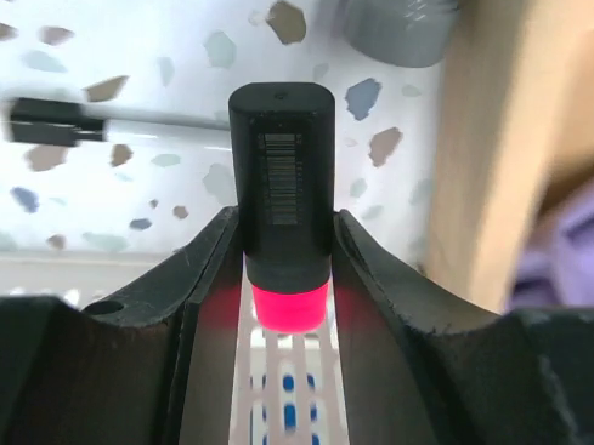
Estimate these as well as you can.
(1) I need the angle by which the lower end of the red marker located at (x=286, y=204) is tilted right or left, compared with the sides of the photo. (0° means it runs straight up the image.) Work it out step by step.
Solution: Ends: lower (x=293, y=332); upper (x=280, y=81)
Result: 3° right
